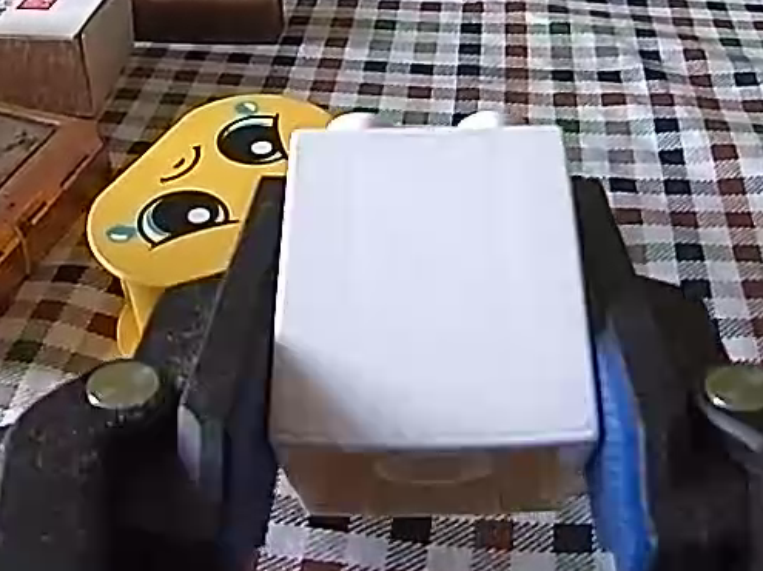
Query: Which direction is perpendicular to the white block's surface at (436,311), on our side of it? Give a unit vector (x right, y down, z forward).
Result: [-0.09, -0.42, -0.90]
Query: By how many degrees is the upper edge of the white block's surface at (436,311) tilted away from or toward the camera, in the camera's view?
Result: 24 degrees away from the camera
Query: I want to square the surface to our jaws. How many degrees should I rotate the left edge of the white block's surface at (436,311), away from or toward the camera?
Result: Turn it 4 degrees toward the camera
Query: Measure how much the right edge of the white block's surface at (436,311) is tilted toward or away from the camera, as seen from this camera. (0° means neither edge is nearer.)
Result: 3 degrees toward the camera
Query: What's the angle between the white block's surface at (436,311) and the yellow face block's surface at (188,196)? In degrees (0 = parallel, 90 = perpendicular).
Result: 20 degrees
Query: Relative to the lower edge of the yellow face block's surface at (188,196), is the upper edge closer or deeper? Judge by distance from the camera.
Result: Deeper
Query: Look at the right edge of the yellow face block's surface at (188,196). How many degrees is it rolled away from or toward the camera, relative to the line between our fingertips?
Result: 0 degrees
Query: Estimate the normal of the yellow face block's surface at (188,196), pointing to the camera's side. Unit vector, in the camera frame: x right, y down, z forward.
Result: [-0.02, -0.70, -0.71]
